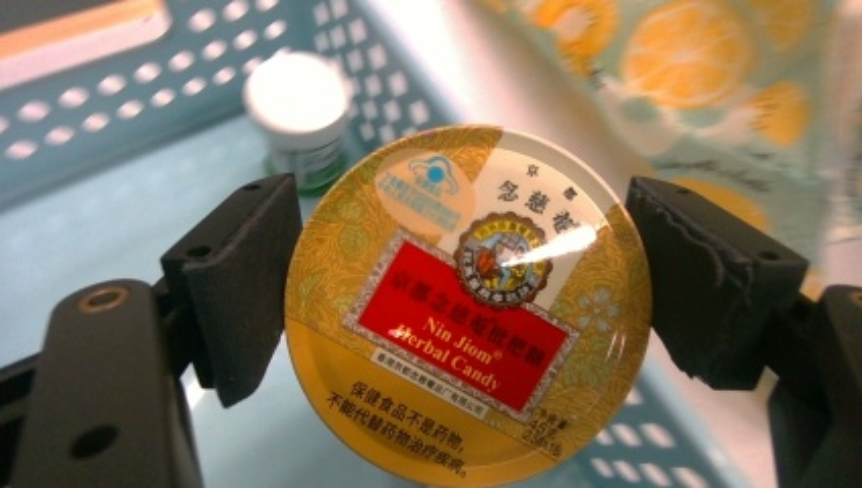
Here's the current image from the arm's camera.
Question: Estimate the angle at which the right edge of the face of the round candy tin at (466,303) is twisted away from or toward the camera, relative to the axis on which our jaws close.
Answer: Away from the camera by 3°

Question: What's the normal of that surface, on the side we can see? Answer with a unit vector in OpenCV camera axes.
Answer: (0.04, 0.05, -1.00)

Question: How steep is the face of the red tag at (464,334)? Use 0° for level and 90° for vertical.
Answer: 26°

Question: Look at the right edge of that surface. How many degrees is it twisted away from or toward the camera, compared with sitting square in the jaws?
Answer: Away from the camera by 2°

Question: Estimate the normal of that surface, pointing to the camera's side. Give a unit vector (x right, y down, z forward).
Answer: (0.04, 0.07, -1.00)

